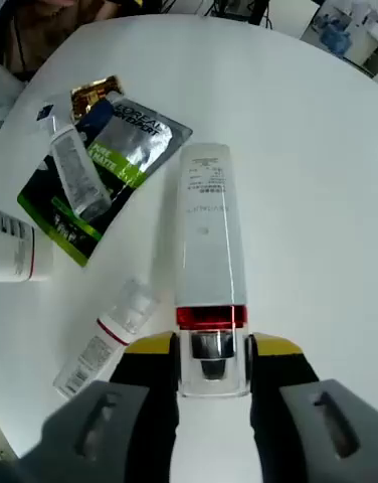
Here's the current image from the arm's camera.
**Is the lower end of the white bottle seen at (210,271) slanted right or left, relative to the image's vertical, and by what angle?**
3° right.

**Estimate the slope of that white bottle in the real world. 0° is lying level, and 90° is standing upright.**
11°.

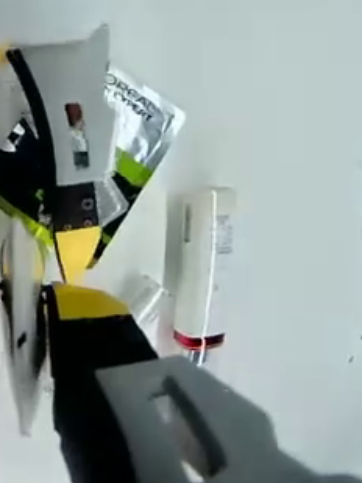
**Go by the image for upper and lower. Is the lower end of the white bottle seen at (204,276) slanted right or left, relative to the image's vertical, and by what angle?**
6° left.

